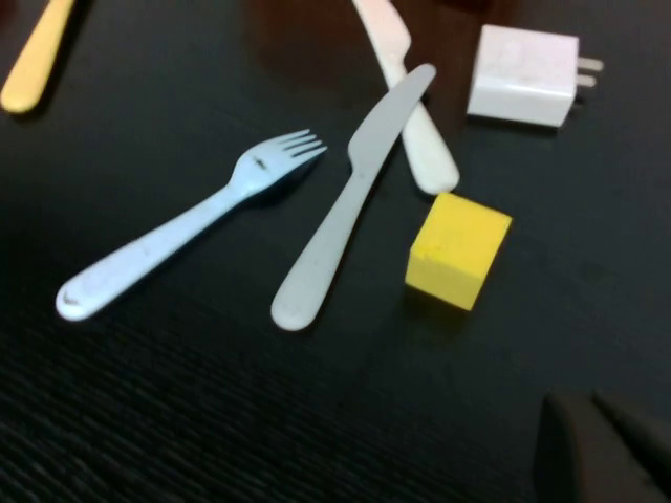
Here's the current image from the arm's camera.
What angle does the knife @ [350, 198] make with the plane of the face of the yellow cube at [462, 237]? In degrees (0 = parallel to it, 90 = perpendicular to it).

3 deg

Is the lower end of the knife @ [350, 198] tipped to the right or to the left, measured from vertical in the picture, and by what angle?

25 deg to the left

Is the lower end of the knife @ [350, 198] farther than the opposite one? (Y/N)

N

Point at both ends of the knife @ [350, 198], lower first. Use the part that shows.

[287, 330] and [416, 58]

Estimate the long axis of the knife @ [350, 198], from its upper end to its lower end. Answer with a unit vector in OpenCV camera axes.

(-0.38, 0.82, -0.42)

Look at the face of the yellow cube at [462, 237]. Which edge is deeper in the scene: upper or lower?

The upper edge

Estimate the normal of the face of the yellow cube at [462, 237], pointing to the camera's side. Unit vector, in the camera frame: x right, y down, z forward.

(-0.04, -0.41, -0.91)

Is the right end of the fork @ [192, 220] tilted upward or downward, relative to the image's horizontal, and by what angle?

36 deg upward

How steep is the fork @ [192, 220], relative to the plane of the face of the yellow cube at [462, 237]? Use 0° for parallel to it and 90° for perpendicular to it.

0 deg

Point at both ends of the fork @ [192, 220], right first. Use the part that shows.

[315, 131] and [60, 315]

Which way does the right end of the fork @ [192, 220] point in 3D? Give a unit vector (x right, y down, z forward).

(0.76, -0.60, 0.25)

